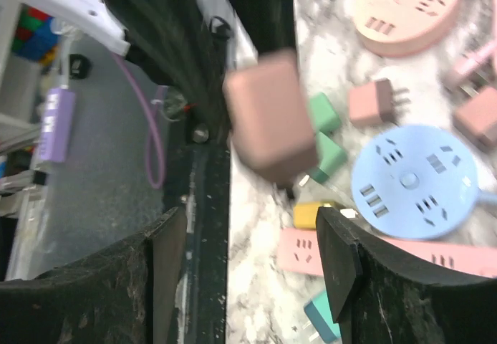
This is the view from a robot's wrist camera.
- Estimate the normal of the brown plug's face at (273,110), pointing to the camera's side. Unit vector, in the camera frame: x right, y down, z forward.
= [0.26, 0.16, -0.95]
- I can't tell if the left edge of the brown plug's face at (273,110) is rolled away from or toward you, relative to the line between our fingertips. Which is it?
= Toward
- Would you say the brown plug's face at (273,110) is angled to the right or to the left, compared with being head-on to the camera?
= Right
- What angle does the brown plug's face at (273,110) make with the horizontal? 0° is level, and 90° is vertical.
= 54°
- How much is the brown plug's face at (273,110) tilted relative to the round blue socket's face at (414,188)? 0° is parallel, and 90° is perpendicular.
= 54°
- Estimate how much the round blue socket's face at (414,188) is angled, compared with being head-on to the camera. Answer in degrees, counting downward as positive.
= -12
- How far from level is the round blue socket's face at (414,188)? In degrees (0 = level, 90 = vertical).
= 0°
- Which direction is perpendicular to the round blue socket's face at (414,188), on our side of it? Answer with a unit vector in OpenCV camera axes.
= [-0.54, -0.25, -0.80]
